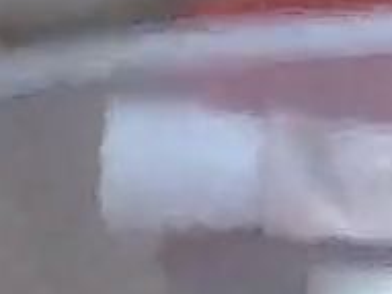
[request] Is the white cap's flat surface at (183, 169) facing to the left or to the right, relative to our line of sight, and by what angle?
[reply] 12° to the right.
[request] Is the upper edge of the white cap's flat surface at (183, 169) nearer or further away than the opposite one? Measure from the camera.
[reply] Nearer.
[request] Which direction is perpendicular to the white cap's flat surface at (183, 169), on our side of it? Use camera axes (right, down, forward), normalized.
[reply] x=0.18, y=0.53, z=-0.83
